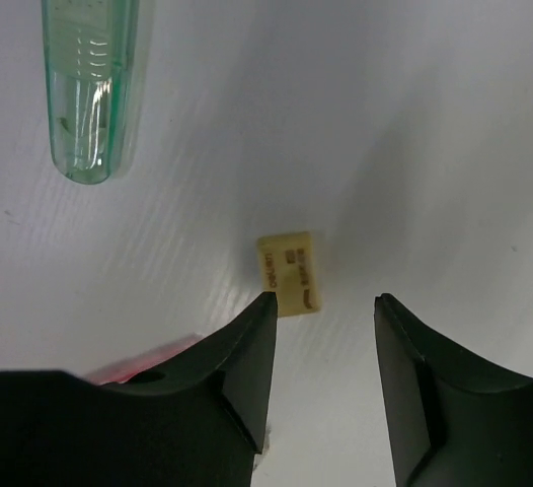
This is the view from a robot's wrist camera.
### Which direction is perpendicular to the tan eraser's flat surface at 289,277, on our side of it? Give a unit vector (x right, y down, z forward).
[-0.02, 0.23, -0.97]

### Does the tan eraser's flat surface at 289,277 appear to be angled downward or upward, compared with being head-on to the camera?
downward

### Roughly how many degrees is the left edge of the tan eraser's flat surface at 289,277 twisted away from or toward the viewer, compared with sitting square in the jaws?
7 deg toward the viewer

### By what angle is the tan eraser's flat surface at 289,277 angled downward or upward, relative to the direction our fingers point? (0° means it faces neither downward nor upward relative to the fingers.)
35 deg upward

